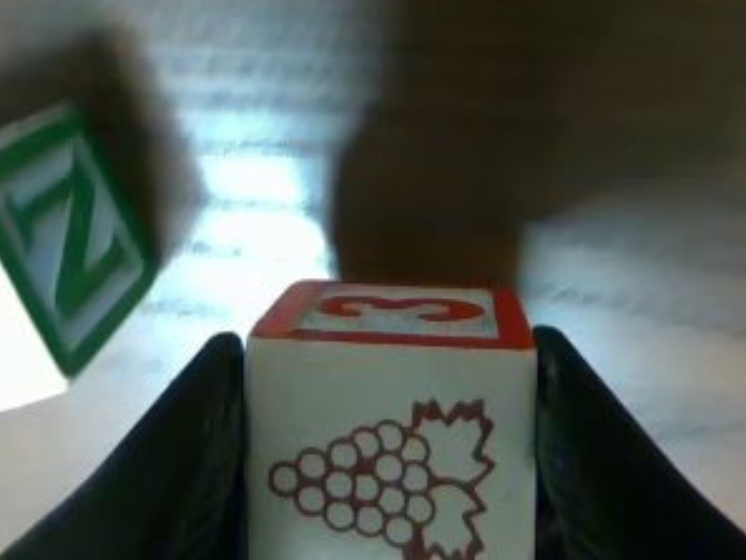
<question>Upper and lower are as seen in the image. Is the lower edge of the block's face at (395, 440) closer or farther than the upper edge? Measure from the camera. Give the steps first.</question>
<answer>Normal (right, down, forward): (-0.05, 0.21, -0.98)
Result: farther</answer>
